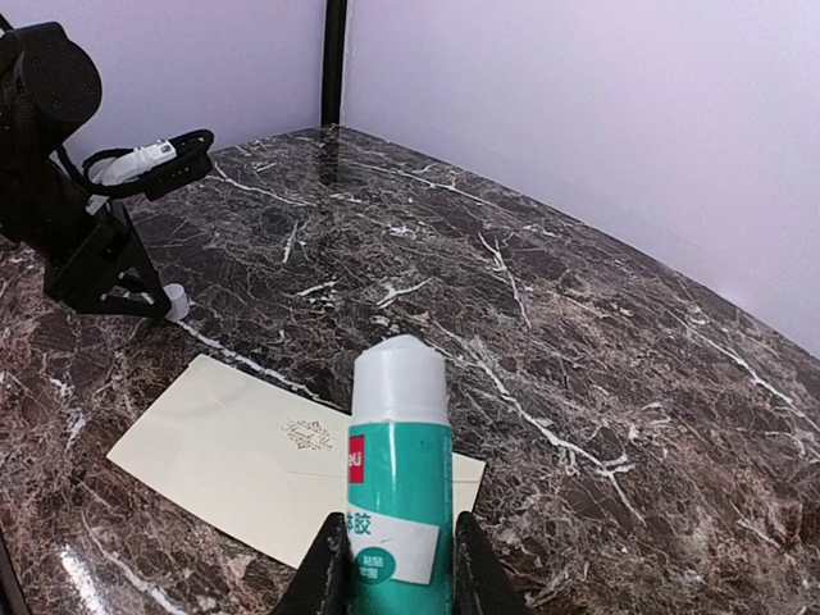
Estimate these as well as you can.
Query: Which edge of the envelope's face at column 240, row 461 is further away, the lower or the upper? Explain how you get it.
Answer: Normal (right, down, forward): (0.12, -0.78, -0.61)
Result: the upper edge
